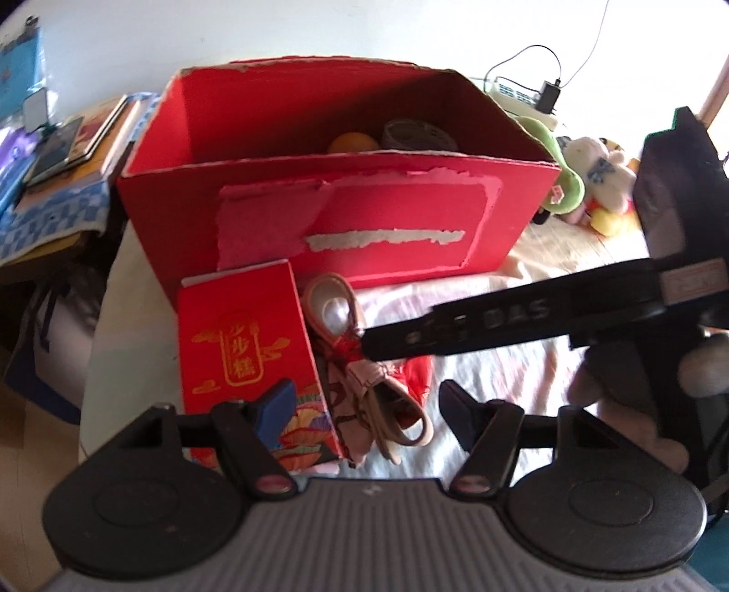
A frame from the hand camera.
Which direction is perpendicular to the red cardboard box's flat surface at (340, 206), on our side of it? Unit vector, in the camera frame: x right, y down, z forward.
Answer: x=0.26, y=0.81, z=-0.53
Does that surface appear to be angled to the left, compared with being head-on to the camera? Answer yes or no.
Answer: no
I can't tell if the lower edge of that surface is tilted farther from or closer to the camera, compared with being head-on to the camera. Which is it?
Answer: farther from the camera
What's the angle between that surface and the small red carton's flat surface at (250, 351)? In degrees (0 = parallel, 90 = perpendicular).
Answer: 88°
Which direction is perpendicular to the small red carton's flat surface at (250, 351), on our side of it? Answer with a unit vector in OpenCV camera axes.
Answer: x=0.08, y=-0.53, z=-0.84
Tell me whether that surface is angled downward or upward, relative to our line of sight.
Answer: upward
